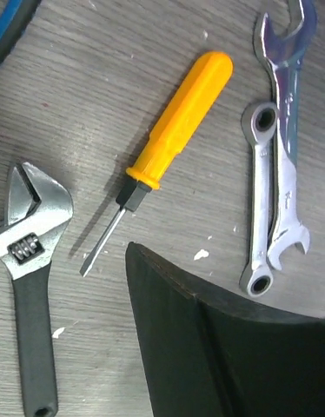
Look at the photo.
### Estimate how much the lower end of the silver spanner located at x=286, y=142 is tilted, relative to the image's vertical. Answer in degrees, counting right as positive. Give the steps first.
Ends: lower x=288, y=270; upper x=284, y=2
Result: 1

